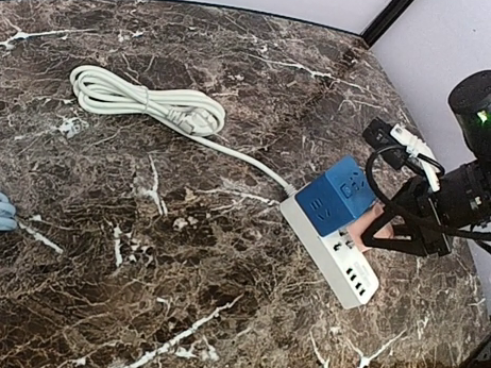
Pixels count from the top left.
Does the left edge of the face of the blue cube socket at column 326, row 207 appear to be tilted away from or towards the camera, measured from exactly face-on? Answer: Away
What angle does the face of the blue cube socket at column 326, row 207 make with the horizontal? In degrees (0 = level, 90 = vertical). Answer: 88 deg
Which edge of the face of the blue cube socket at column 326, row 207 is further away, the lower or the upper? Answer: Lower
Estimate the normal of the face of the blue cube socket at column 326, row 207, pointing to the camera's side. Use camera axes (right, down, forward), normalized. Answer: x=-0.66, y=0.41, z=-0.62
